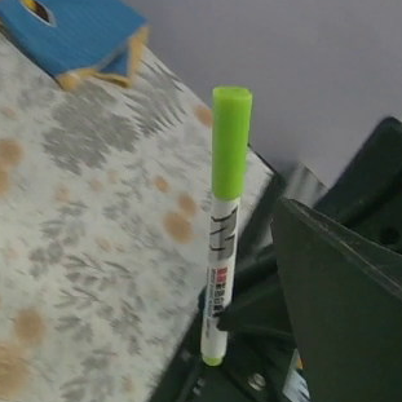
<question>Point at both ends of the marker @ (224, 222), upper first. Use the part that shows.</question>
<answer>(236, 87) and (210, 365)</answer>
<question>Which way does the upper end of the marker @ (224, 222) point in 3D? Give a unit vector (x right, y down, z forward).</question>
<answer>(0.05, -0.75, -0.66)</answer>
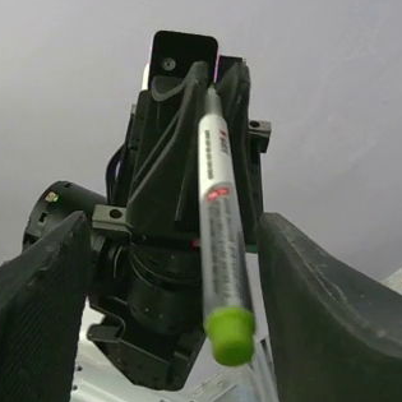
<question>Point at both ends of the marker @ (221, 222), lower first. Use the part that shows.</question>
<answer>(234, 365) and (208, 87)</answer>
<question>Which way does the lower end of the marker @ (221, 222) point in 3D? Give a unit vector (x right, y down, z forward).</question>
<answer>(0.03, 0.58, -0.81)</answer>
